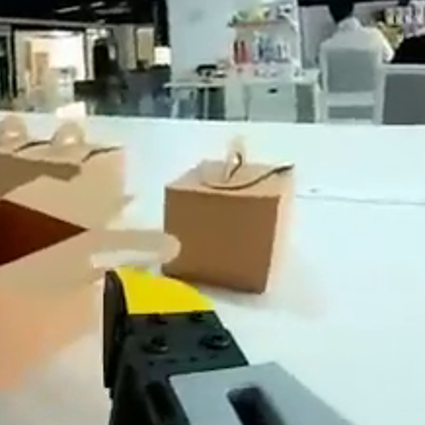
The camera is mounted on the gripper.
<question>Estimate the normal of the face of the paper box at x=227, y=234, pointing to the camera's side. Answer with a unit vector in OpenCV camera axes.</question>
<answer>(-0.32, 0.32, -0.89)</answer>
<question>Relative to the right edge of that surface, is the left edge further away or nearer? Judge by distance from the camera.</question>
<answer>Further away.</answer>
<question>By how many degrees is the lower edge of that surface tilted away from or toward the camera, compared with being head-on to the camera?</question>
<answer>22 degrees away.</answer>
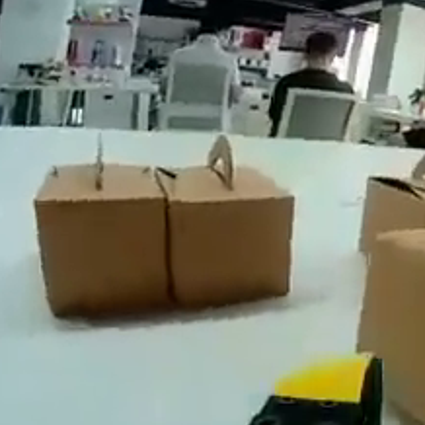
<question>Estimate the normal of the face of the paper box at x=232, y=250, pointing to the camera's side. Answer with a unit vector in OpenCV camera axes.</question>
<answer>(0.23, 0.33, -0.91)</answer>
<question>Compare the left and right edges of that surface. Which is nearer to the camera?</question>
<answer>Left.</answer>
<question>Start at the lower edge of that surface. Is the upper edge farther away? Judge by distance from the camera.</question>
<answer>No.</answer>
